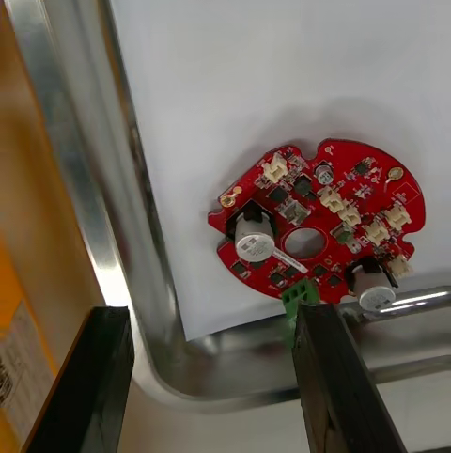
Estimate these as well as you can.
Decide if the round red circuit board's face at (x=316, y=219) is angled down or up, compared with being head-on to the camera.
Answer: down
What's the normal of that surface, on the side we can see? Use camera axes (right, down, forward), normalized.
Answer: [0.01, 0.65, -0.76]
